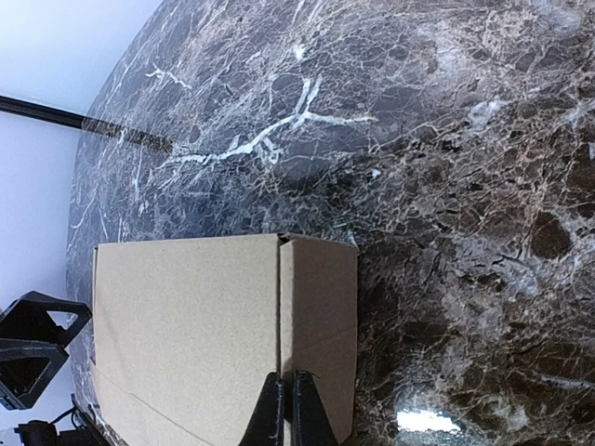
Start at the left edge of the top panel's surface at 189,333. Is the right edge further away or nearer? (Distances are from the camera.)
Nearer
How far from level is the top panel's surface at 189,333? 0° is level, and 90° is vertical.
4°
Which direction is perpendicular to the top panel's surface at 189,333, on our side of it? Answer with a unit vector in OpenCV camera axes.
x=-0.59, y=-0.12, z=-0.80
